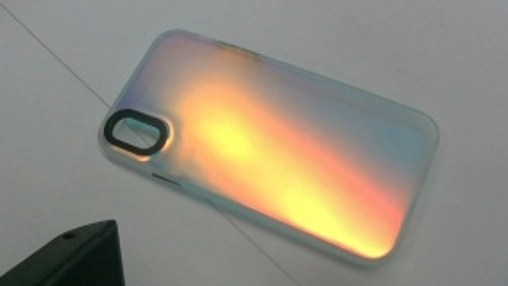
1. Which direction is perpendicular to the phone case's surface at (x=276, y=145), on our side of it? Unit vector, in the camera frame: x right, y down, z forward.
[-0.04, -0.45, -0.89]
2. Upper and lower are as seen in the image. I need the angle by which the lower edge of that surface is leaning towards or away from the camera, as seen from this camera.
towards by 27°
